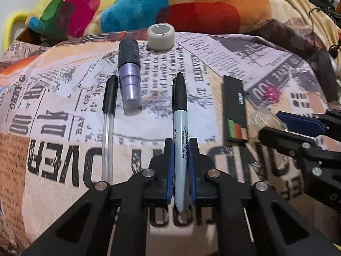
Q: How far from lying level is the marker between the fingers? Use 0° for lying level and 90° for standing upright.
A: 0°
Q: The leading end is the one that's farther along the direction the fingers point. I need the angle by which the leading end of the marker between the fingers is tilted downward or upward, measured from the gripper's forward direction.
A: 43° up
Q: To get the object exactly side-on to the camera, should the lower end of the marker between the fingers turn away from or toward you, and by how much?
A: turn it 22° away from me
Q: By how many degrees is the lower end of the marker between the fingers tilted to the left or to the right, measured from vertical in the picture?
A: 1° right
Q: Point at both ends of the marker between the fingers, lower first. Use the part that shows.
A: x=181, y=211 and x=179, y=72
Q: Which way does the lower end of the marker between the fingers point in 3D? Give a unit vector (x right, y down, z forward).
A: x=-0.01, y=0.92, z=-0.40
